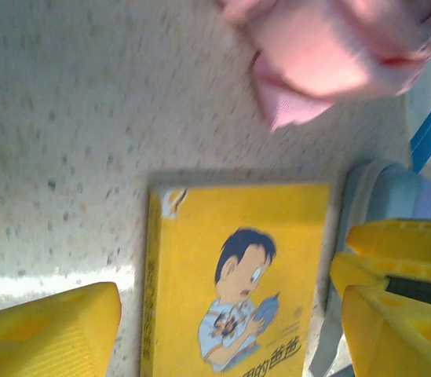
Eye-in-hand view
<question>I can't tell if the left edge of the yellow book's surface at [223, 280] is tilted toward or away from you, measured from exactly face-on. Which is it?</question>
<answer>Toward.</answer>
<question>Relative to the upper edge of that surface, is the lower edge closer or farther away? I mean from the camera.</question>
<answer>Farther away.</answer>
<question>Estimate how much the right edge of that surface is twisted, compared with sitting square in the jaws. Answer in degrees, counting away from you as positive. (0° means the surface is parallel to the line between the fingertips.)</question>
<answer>39</answer>
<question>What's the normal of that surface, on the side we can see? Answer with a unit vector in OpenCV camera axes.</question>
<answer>[0.58, 0.22, -0.78]</answer>
